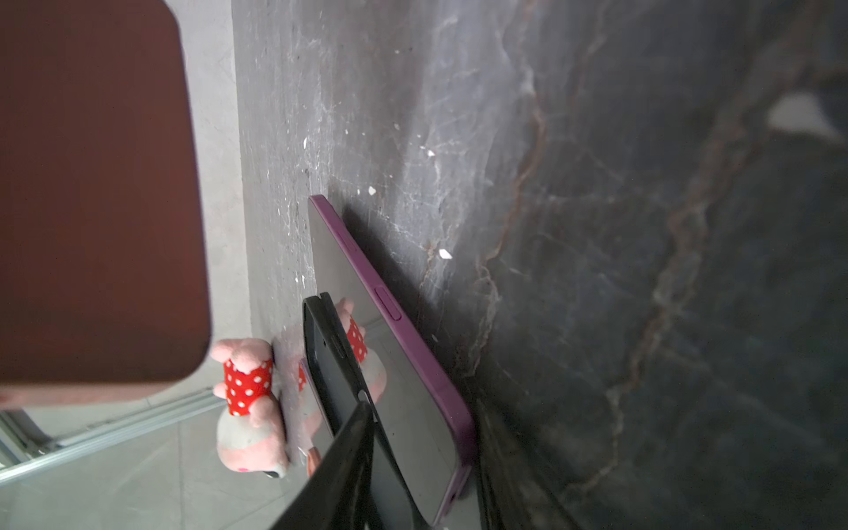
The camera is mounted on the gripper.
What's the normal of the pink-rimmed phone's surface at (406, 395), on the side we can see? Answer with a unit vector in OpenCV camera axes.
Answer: (-0.84, 0.19, -0.51)
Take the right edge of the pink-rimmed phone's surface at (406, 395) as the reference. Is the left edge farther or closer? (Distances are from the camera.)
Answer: farther
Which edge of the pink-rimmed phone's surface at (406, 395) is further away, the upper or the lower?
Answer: the lower edge
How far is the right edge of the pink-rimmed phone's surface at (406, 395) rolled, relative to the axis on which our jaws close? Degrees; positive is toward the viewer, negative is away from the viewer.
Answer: 57
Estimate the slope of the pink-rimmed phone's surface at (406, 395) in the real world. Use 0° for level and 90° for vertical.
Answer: 5 degrees
